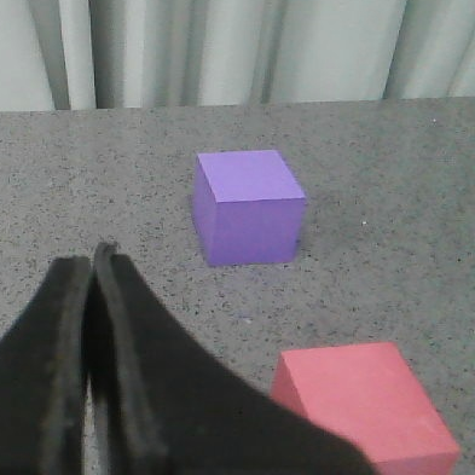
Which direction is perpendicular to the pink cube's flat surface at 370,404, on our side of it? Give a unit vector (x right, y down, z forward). x=0.13, y=-0.75, z=-0.65
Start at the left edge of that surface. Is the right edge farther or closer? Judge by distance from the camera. farther
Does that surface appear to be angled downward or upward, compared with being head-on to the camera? up
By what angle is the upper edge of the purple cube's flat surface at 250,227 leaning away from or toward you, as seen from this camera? 42° toward
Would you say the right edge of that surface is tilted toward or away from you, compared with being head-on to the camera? away
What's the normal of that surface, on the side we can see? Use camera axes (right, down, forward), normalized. x=0.26, y=0.65, z=-0.71
